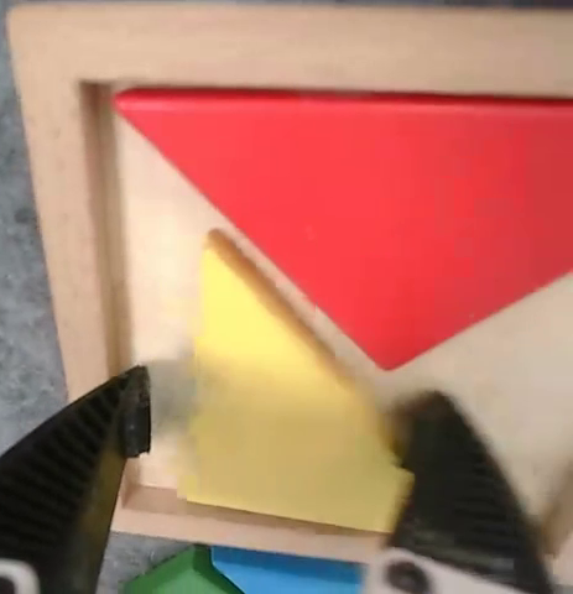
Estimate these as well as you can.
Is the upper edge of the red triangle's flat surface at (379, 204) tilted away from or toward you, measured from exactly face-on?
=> Toward me.
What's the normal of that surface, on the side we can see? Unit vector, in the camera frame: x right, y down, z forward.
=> (0.02, 0.55, -0.84)
